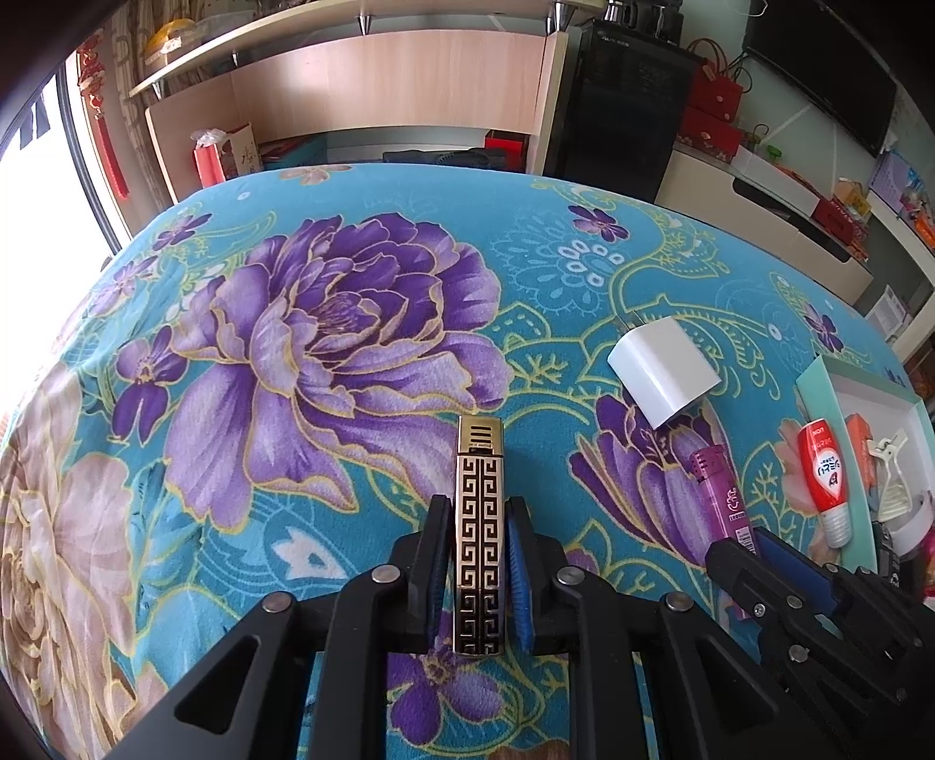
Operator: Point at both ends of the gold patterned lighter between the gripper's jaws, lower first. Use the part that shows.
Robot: (478, 655) and (479, 415)
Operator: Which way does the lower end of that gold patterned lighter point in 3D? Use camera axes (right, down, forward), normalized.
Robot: (-0.01, 0.88, -0.48)
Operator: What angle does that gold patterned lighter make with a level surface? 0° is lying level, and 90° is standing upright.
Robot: 6 degrees
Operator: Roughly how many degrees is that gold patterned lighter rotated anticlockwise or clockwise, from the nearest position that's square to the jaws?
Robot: 0 degrees
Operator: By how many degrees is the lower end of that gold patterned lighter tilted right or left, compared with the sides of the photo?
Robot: 0 degrees
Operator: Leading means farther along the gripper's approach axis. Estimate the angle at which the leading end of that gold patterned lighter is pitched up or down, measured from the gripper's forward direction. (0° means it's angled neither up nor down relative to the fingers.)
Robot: 51 degrees up
